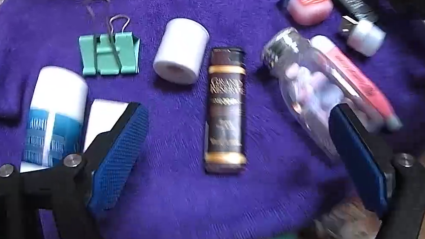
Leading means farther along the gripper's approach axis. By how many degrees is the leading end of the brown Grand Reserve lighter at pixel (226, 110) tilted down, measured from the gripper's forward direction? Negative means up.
-40

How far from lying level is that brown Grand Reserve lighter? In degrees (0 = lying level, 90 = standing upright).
3°.

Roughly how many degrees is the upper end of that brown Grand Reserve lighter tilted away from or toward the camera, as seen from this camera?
20° away.

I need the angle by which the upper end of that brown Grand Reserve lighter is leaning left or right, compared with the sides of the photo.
1° right.

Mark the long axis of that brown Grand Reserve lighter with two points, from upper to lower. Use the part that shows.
(228, 46) and (225, 173)

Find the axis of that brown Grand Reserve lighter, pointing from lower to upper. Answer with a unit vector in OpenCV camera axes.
x=0.04, y=-0.96, z=0.28

